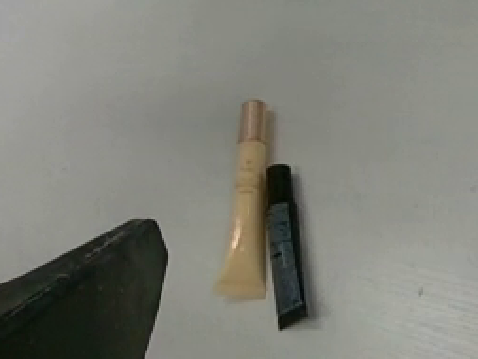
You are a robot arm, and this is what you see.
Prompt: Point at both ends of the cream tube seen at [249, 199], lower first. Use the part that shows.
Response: [243, 299] and [254, 100]

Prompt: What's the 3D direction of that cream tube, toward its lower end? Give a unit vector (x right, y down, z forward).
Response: x=-0.05, y=0.94, z=-0.33

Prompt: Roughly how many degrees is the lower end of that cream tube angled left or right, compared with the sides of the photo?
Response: left by 3 deg

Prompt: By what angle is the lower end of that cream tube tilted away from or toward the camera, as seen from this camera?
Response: toward the camera by 18 deg

